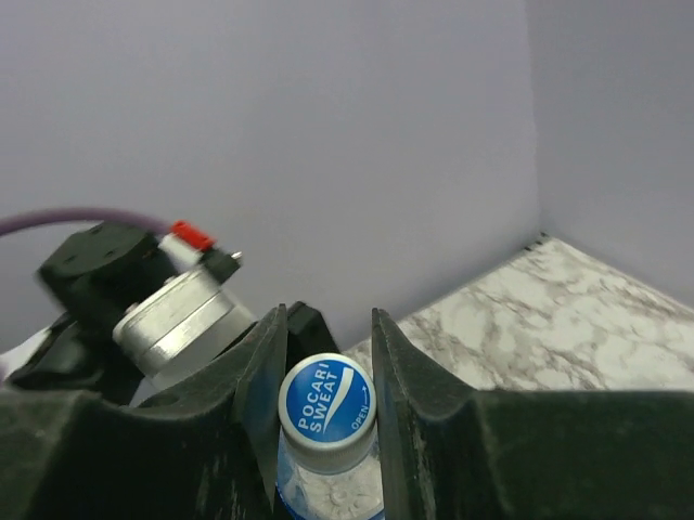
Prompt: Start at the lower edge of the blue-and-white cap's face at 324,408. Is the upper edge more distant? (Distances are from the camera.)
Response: yep

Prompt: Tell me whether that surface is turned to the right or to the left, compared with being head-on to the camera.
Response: to the left

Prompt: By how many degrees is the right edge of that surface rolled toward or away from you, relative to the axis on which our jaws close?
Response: 4° toward me

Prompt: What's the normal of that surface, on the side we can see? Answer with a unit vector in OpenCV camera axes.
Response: [-0.10, -0.50, -0.86]

